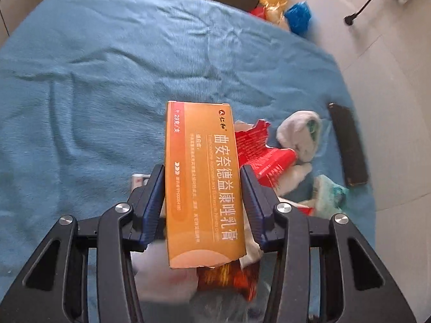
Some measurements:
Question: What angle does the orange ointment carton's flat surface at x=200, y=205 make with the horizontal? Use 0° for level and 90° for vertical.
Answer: 3°

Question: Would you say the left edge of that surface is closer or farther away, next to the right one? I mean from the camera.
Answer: Closer

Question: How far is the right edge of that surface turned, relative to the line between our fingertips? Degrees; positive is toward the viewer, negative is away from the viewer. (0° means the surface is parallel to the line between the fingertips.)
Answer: -15

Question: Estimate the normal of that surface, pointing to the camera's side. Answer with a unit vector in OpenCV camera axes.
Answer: [0.33, -0.31, -0.89]

